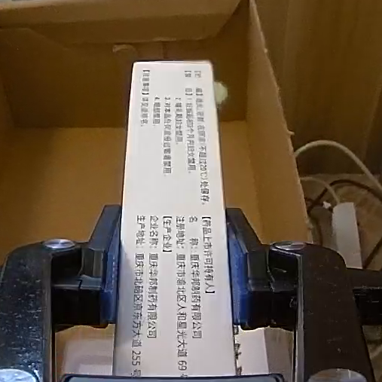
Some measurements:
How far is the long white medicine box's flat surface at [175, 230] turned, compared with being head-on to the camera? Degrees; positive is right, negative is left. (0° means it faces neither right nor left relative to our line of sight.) -3
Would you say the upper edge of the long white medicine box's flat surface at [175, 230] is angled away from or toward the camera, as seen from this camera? Away
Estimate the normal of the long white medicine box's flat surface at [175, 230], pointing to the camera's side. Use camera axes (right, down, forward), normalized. [-0.02, -0.64, -0.77]
